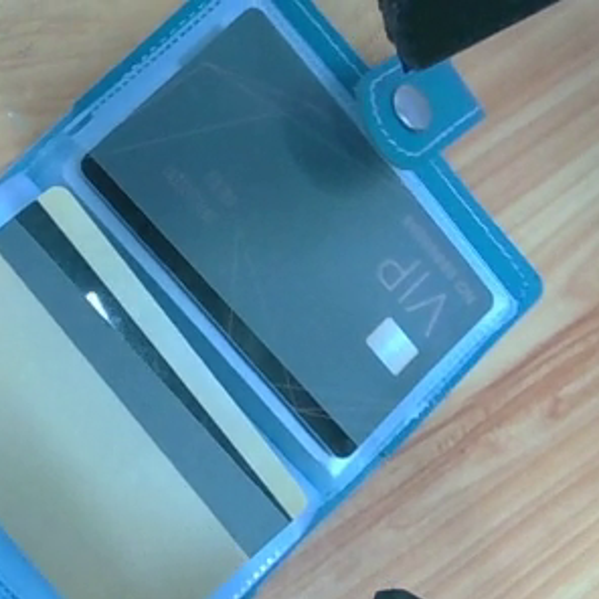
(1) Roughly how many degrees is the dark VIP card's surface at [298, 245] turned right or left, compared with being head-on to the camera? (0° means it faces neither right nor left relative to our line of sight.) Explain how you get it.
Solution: Normal (right, down, forward): (0.38, -0.16, -0.91)
Result: 23° right
